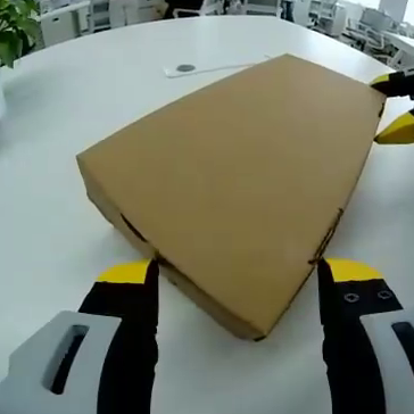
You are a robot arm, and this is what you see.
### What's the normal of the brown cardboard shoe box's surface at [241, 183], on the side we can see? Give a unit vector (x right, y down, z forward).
(0.00, -0.55, -0.84)

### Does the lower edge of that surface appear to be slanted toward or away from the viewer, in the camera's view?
Toward the viewer.

